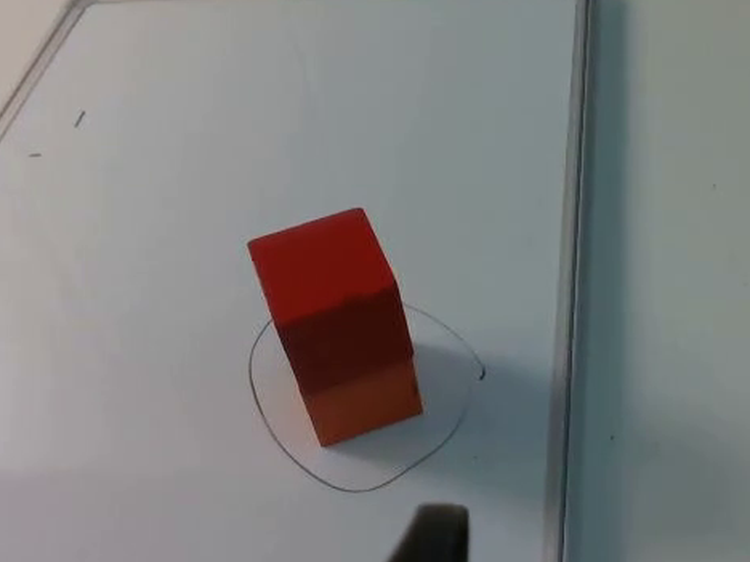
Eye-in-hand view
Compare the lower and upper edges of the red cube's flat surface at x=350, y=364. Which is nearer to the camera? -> the upper edge
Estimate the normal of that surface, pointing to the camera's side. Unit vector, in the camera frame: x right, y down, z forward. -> x=0.23, y=0.73, z=-0.65
